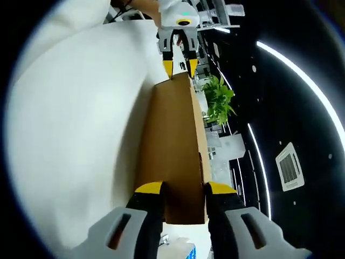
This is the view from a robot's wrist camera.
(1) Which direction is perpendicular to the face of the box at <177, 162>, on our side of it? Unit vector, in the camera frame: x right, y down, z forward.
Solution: x=-0.43, y=-0.57, z=-0.70
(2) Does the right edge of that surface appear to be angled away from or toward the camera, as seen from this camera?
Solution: toward the camera
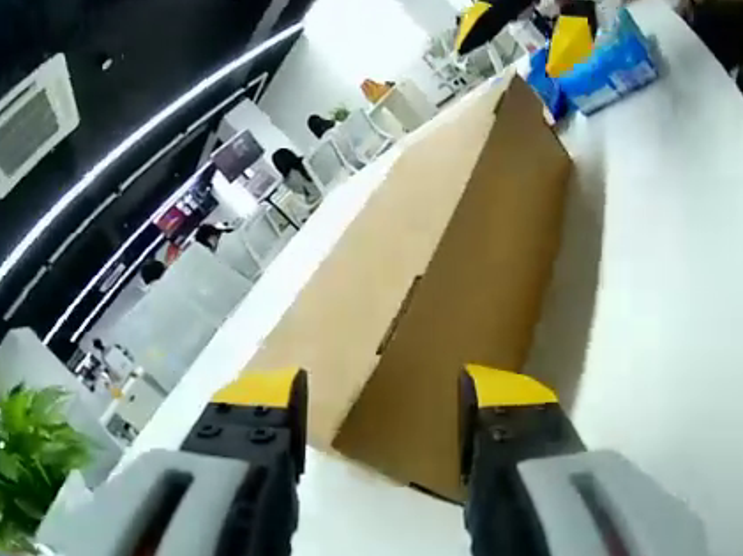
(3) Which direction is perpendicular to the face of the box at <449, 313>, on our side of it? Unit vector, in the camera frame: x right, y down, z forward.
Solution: x=0.59, y=-0.11, z=-0.80
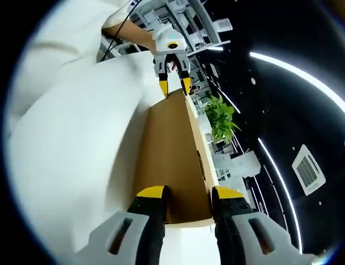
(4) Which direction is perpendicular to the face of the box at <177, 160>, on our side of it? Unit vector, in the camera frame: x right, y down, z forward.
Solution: x=-0.56, y=-0.62, z=-0.55
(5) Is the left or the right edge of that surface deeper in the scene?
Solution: the left edge
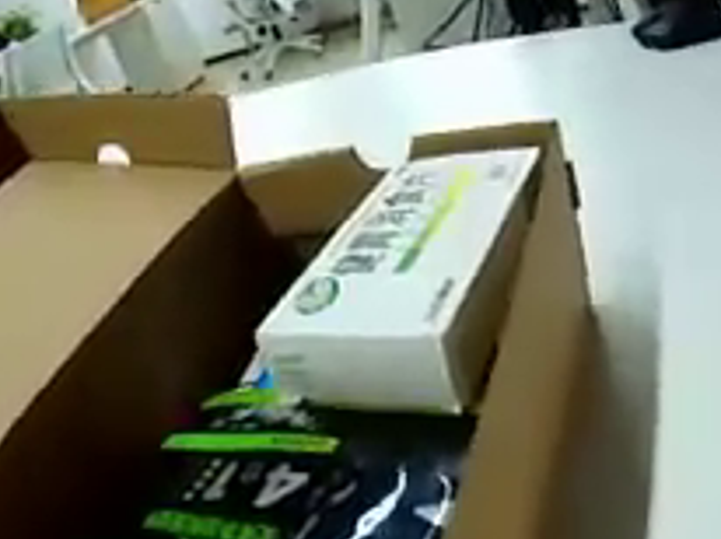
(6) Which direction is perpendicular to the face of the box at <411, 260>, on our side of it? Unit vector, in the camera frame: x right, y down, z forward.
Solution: x=-0.31, y=-0.82, z=-0.47
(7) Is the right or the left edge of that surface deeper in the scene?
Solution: the left edge
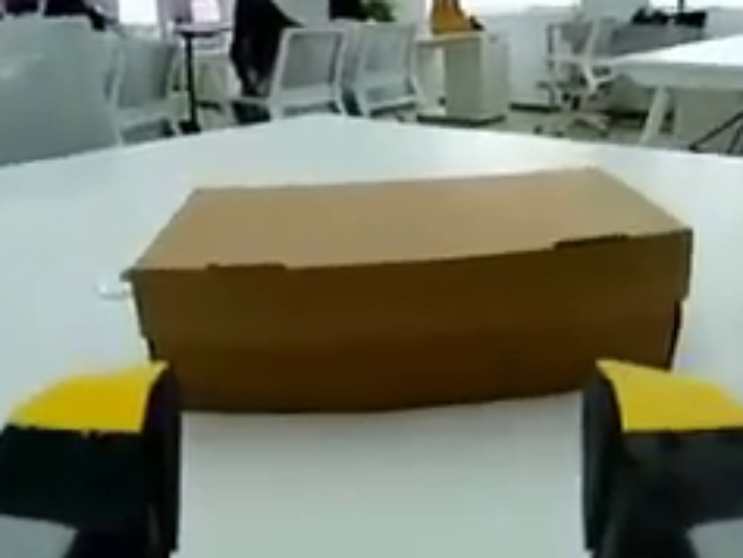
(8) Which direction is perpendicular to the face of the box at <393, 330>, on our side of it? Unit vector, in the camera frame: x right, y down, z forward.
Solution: x=0.03, y=0.45, z=-0.89
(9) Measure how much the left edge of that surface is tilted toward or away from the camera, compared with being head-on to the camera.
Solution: 4° toward the camera
